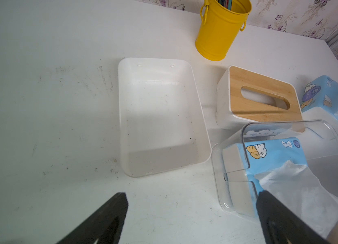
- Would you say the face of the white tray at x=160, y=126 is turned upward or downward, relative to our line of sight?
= up
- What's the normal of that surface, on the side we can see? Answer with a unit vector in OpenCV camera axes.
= (0.10, -0.38, -0.92)
